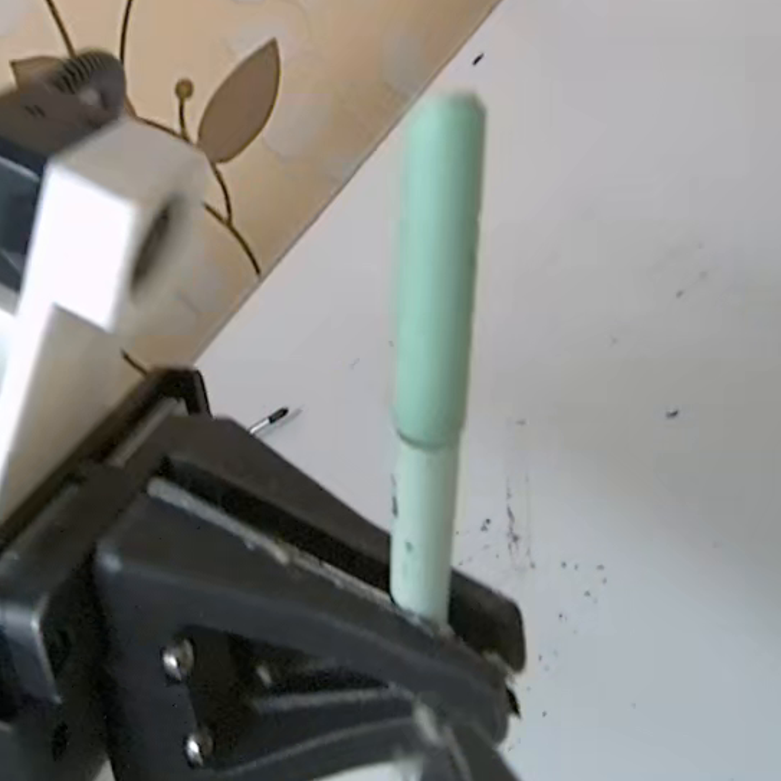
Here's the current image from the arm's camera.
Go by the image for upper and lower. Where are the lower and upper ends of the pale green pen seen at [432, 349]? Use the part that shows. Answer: [419, 617] and [445, 93]
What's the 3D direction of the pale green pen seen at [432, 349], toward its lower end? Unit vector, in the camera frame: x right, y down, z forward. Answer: (-0.04, 0.83, 0.56)
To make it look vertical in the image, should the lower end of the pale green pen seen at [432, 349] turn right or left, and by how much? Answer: turn it right by 3 deg
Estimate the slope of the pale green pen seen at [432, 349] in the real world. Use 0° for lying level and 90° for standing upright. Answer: 54 deg
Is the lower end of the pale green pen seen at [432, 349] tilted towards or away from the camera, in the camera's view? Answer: away
